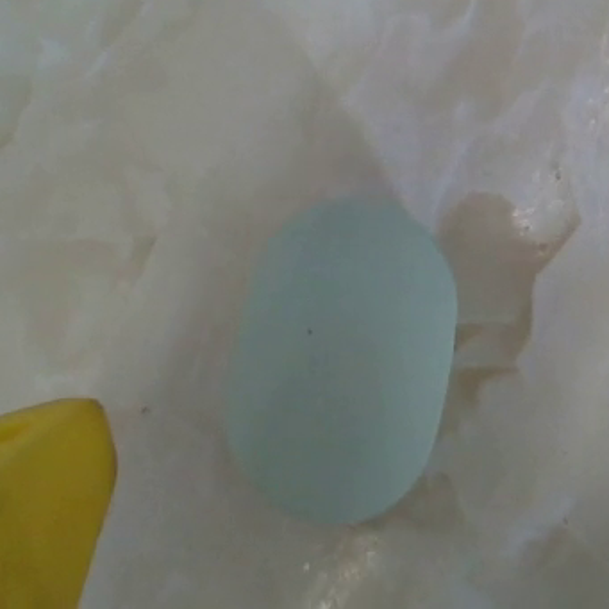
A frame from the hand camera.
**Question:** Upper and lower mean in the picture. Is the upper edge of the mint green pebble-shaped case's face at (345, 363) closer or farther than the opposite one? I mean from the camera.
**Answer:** closer

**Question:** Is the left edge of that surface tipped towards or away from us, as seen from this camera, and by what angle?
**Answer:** away by 6 degrees

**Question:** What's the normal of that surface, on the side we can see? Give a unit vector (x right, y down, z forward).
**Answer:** x=-0.16, y=0.07, z=-0.99

